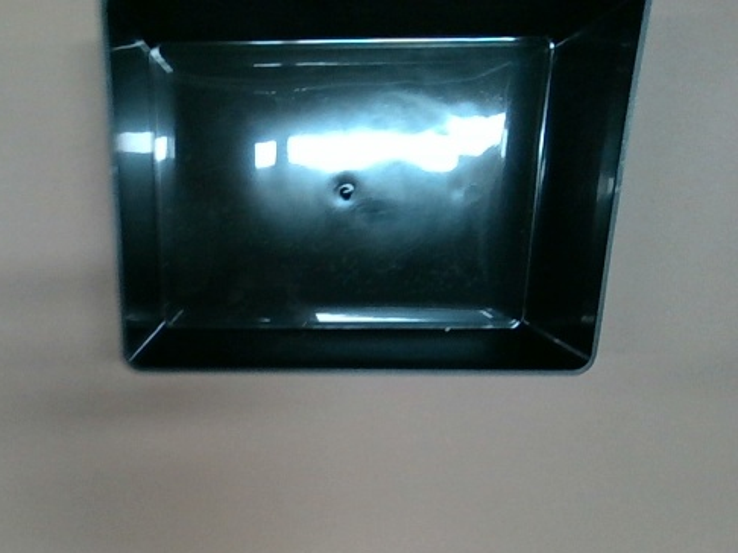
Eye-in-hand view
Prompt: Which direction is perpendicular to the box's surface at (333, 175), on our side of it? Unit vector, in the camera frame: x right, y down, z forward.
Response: (0.14, 0.13, -0.98)

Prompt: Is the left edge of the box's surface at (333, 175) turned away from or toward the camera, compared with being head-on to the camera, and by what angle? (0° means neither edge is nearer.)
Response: toward the camera by 5°

